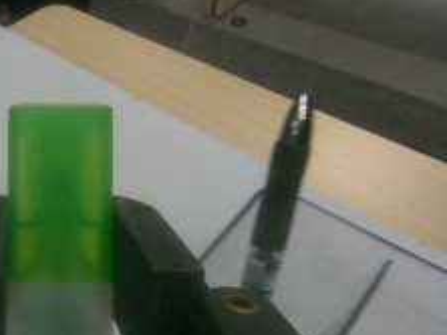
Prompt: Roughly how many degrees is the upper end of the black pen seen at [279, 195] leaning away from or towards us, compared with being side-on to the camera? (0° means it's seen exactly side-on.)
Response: Towards by 19 deg

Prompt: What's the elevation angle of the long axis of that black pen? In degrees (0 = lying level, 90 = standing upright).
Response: 60 deg

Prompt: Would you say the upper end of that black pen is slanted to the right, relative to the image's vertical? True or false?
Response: True

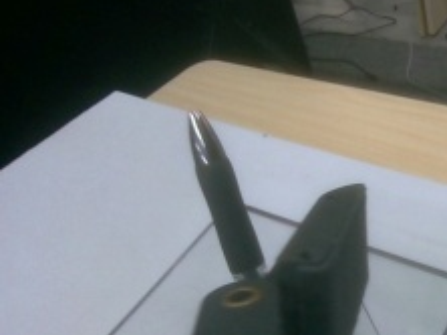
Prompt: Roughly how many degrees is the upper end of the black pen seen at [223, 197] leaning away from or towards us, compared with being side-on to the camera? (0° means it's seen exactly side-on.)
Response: Towards by 11 deg

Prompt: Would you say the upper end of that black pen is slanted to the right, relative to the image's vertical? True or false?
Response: False

